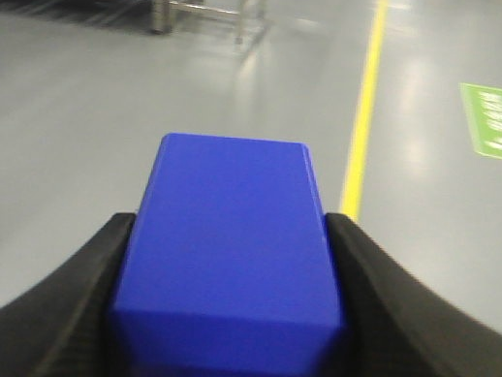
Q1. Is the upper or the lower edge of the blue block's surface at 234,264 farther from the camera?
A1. Upper.

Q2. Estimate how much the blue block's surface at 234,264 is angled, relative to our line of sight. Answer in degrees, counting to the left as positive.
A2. -6

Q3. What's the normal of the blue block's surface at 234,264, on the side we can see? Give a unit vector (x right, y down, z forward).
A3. [0.09, -0.83, -0.56]

